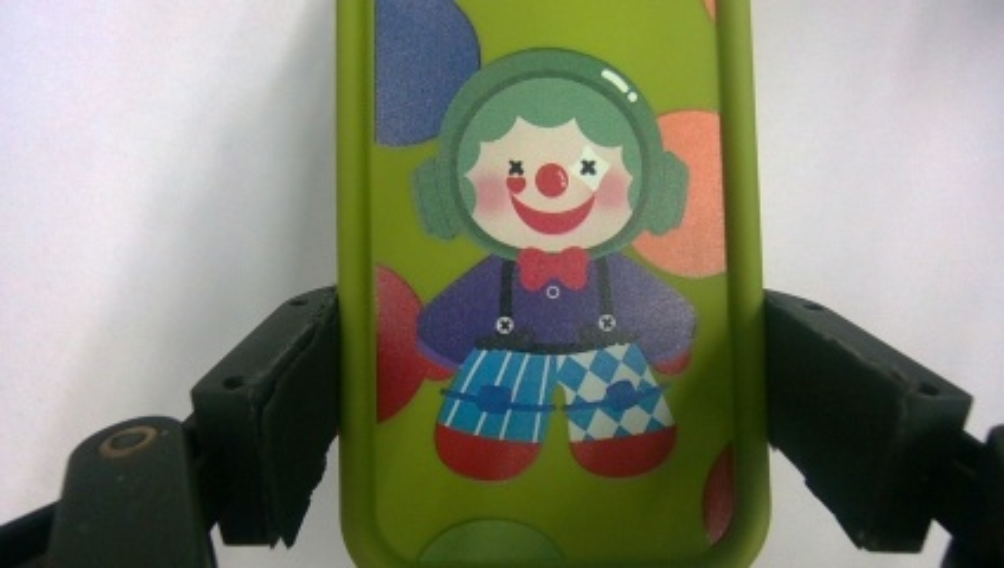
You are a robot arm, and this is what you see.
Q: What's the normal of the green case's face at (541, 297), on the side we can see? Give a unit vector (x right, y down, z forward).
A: (0.02, -0.03, -1.00)
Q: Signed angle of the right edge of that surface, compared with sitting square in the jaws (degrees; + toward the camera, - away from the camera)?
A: -1
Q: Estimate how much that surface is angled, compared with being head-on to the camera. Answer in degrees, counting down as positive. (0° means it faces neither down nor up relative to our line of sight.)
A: 0
